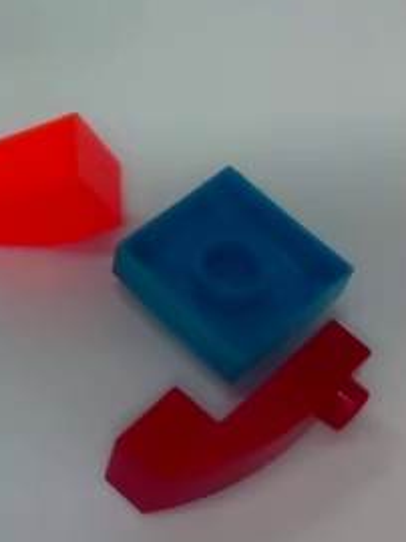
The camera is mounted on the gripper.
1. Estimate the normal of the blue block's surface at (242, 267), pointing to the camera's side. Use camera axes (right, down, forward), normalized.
(0.20, -0.54, -0.82)
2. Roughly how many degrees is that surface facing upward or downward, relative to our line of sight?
34° up.
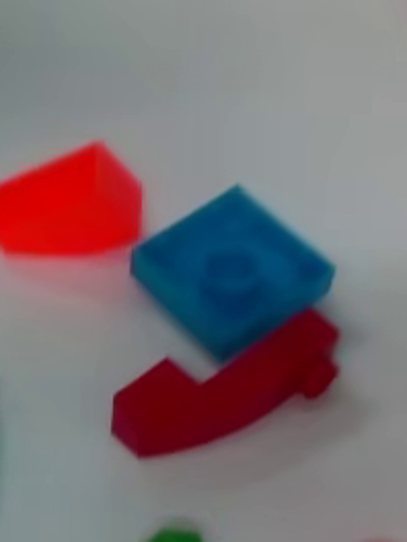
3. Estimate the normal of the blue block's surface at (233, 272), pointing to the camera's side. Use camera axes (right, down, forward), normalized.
(0.10, -0.61, -0.78)
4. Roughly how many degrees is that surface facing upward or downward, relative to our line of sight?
38° up.
